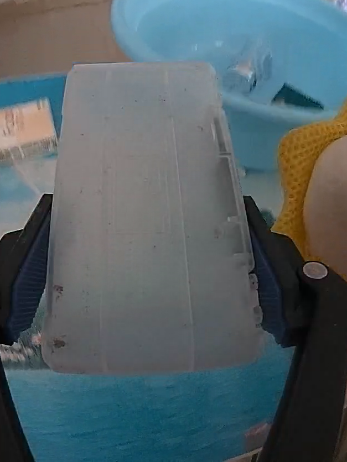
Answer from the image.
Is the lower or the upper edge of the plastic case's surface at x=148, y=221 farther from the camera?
Upper

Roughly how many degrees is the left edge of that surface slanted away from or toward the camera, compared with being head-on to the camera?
Toward by 1 deg

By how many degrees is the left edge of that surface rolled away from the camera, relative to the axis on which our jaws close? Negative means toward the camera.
0

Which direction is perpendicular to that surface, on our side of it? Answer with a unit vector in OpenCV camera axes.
(0.09, -0.31, -0.95)

